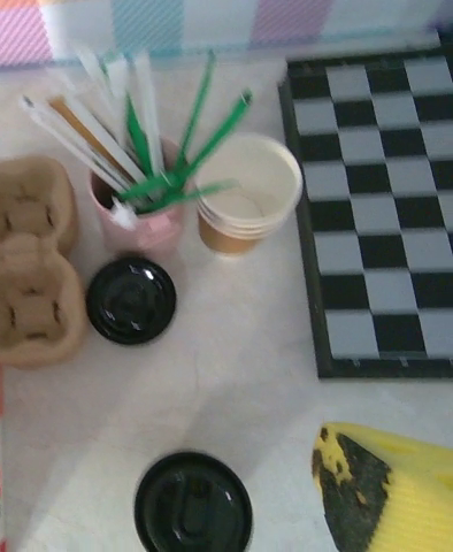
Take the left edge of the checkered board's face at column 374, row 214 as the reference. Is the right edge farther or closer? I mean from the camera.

Farther.

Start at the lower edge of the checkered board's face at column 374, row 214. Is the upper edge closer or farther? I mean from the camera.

Farther.

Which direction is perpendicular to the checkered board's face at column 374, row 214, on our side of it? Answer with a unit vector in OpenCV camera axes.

[0.15, -0.31, -0.94]

